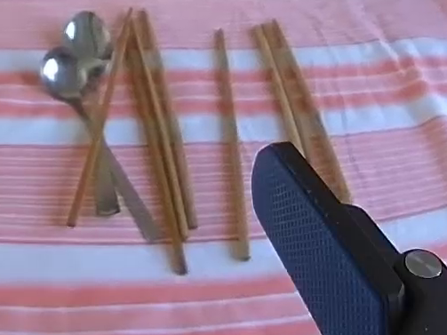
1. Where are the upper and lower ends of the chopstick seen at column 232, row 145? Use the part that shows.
column 217, row 29 and column 242, row 261
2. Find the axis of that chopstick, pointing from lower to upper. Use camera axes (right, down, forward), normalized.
x=-0.08, y=-0.78, z=0.62
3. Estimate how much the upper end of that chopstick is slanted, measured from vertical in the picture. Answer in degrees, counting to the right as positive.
-6
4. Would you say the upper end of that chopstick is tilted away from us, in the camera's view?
yes
